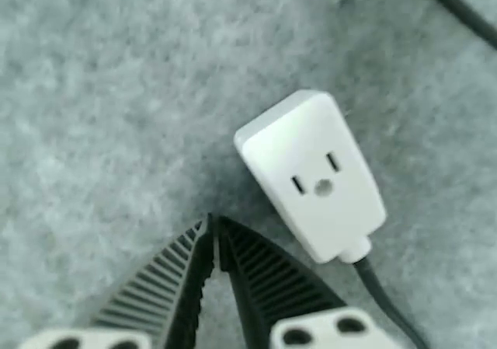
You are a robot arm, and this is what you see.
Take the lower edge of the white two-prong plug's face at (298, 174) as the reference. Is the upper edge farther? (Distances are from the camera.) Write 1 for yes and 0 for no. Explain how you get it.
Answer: Normal (right, down, forward): (0.20, 0.28, -0.94)
Result: 0
